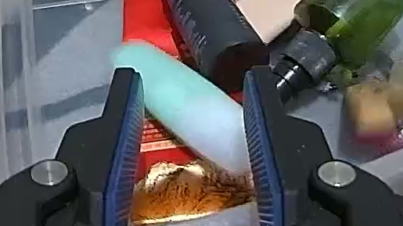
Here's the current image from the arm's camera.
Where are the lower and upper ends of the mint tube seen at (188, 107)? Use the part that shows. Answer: (252, 173) and (125, 39)
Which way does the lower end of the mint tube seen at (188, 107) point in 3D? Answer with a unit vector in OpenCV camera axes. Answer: (0.57, 0.60, -0.57)
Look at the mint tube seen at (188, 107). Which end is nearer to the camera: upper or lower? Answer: Lower.
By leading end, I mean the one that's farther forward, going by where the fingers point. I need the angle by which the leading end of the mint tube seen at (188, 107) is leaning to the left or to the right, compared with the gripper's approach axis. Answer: 35 degrees left.
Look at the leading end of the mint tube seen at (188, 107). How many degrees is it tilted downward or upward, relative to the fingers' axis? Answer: 12 degrees up.
